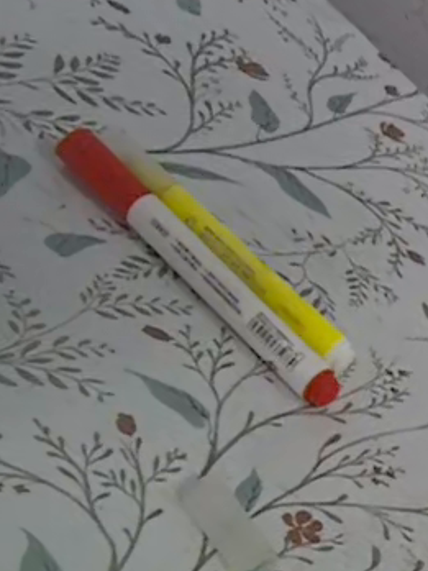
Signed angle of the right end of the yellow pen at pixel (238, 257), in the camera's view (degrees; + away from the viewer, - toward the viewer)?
-29
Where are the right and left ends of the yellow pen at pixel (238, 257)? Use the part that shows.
(349, 362) and (113, 138)
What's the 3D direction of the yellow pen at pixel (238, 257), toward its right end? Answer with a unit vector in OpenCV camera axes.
(0.63, 0.61, -0.48)
